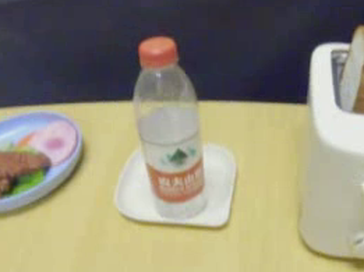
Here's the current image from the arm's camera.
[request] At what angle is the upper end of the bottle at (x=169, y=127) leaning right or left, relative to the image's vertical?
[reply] 8 degrees left
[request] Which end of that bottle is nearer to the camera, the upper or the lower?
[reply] upper
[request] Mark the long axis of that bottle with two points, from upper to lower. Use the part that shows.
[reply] (x=157, y=36) and (x=183, y=218)
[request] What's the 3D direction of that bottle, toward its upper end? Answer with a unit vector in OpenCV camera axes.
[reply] x=-0.09, y=-0.83, z=-0.56
